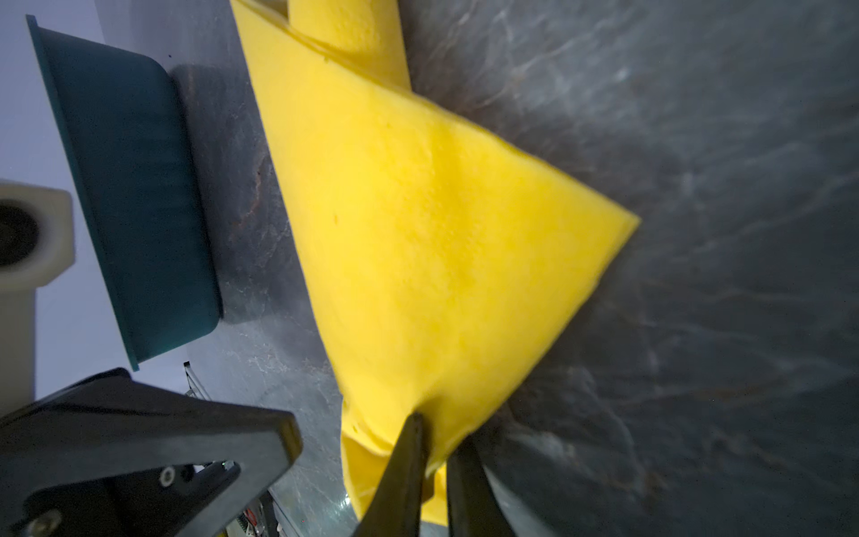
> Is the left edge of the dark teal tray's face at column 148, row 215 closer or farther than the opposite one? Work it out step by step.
Normal (right, down, forward): [0.86, 0.17, -0.49]
Result: closer
